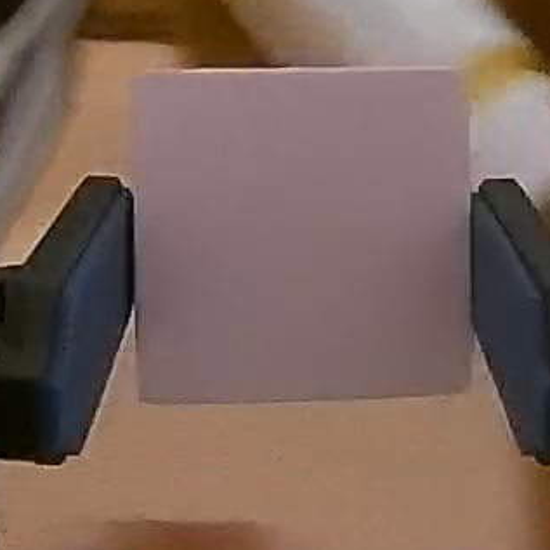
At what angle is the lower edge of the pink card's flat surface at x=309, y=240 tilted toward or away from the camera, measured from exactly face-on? 3° away
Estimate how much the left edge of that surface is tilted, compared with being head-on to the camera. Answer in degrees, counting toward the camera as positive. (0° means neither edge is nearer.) 0
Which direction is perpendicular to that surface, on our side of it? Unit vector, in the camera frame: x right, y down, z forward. x=-0.03, y=0.08, z=-1.00
